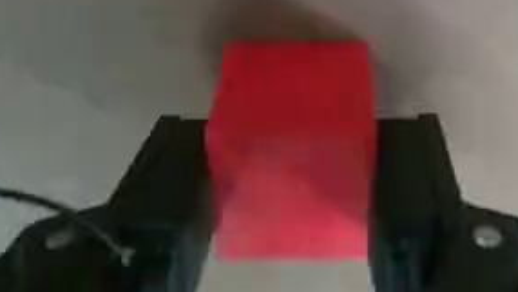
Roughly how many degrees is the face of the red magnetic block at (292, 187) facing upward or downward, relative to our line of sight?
Down by 39 degrees

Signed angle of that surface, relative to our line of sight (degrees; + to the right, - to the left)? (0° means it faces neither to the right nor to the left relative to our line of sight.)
-4

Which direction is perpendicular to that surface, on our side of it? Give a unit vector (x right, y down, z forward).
x=-0.09, y=0.58, z=-0.81

